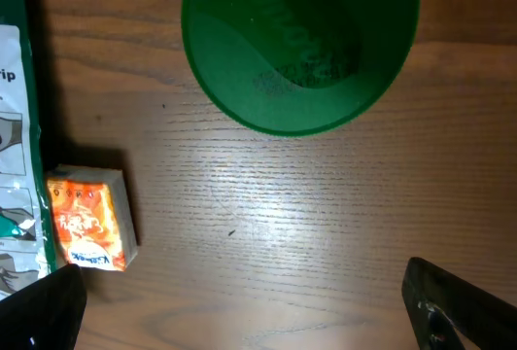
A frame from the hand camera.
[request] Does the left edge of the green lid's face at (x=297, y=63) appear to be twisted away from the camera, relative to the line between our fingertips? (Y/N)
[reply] Y
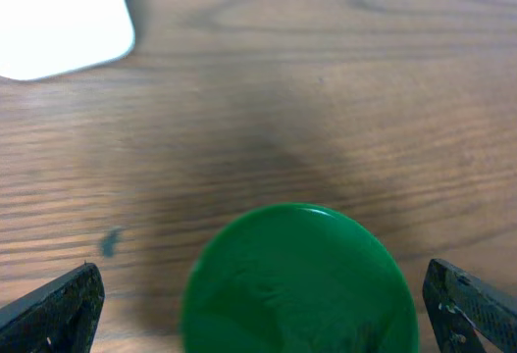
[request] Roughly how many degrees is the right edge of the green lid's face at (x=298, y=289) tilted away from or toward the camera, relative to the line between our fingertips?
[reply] 5 degrees away
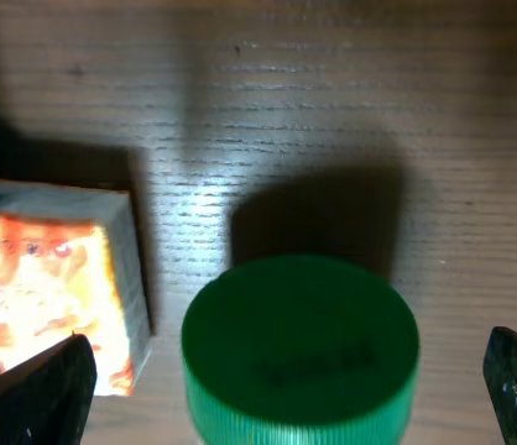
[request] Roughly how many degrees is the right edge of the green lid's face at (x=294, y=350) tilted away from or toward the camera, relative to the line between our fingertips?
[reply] 1 degree toward
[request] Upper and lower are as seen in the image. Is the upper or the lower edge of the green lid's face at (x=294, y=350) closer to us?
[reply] Lower
